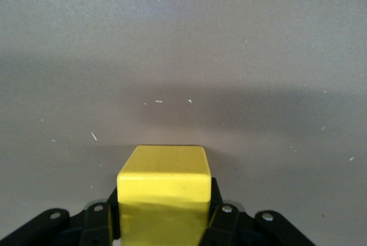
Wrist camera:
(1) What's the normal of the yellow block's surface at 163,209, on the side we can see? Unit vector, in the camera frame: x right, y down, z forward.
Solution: [0.01, 0.19, -0.98]
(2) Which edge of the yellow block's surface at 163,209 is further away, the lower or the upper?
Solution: lower
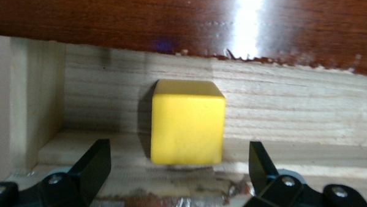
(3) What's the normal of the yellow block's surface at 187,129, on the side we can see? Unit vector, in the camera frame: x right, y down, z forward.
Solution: [0.06, 0.28, -0.96]
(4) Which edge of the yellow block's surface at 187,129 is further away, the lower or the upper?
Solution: lower
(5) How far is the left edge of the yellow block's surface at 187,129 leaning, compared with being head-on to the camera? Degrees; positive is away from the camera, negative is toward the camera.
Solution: -5
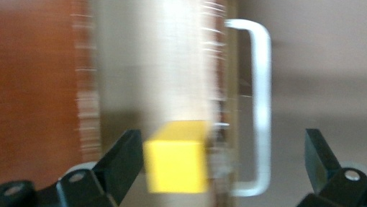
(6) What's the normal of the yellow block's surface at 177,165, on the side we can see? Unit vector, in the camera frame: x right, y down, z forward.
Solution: [-0.30, 0.33, -0.89]
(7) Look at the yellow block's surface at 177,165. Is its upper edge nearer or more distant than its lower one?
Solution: nearer
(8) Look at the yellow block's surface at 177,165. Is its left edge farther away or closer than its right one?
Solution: farther away
